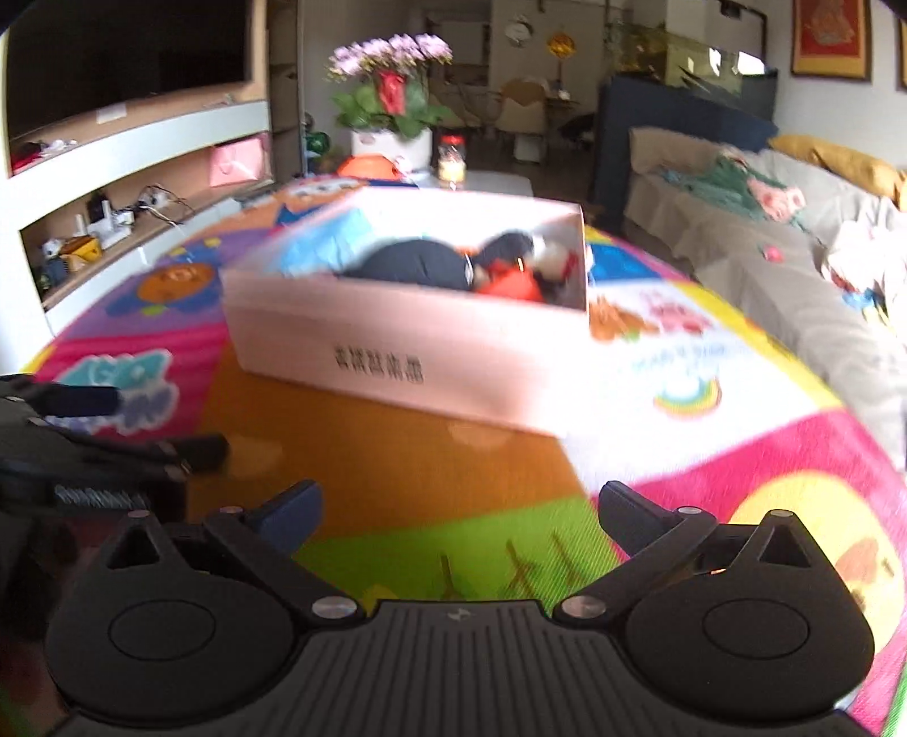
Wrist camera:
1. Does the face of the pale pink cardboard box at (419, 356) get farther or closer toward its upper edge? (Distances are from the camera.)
Closer
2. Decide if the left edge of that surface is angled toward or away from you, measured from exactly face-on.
Away
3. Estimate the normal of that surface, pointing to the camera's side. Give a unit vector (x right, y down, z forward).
x=-0.25, y=0.54, z=-0.80
